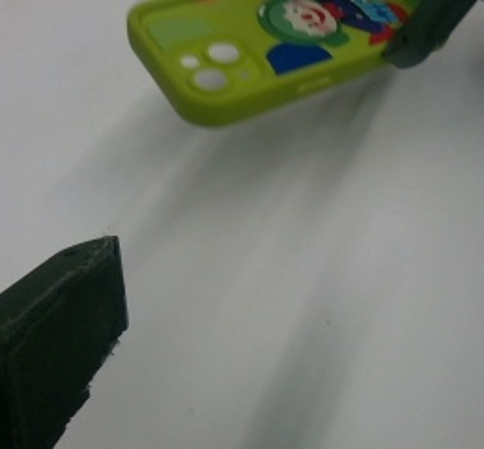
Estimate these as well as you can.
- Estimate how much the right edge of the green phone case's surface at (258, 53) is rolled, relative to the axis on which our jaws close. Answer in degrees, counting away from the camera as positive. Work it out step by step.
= Normal (right, down, forward): [0.03, -0.52, -0.85]
Line between the fingertips: [0.99, 0.01, -0.11]
Result: 7
